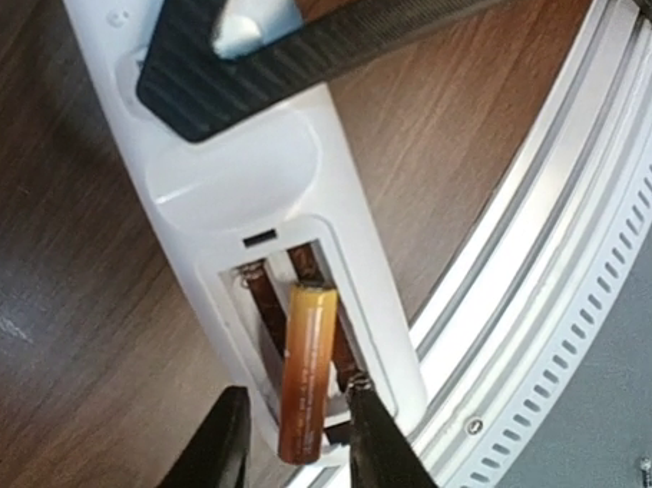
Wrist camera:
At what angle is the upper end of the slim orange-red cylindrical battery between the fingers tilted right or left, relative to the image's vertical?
Right by 6°
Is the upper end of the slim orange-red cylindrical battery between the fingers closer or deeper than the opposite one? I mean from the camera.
Closer
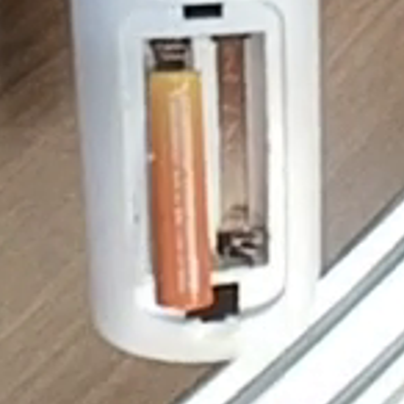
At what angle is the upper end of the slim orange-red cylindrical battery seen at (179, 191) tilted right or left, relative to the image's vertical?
Left by 2°
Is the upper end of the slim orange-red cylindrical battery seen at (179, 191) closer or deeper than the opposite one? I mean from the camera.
Closer
